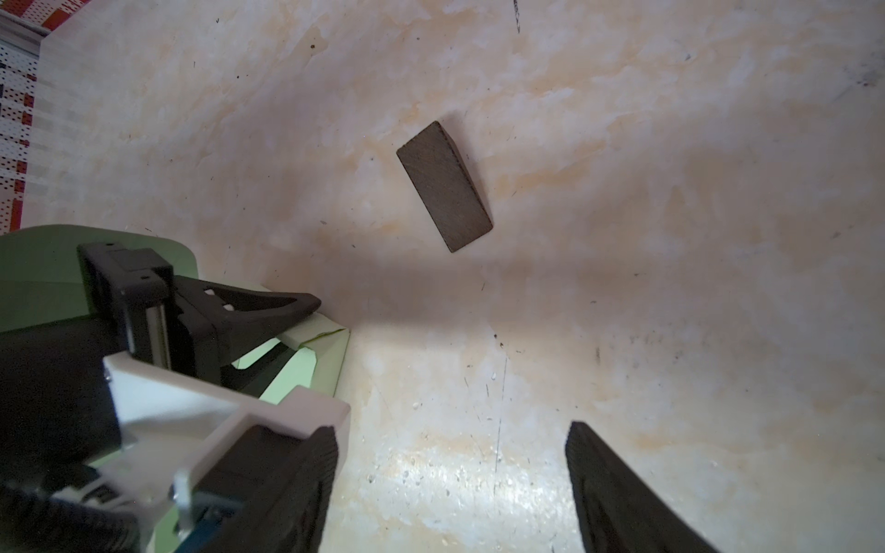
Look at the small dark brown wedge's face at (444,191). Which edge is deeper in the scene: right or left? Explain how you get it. Normal (right, down, forward): (-0.24, 0.29, -0.93)
Result: Left.
